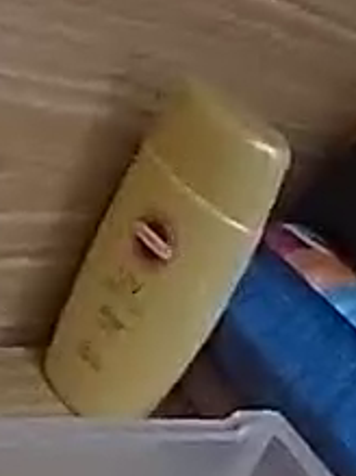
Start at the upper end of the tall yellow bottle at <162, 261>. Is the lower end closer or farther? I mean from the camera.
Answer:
Farther
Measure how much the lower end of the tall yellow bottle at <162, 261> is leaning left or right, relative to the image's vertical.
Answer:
27 degrees left
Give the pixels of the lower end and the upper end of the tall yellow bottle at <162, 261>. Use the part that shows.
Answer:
<80, 413> and <238, 107>
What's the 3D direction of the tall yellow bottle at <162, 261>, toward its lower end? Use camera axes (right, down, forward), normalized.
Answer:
[-0.46, 0.83, 0.31]
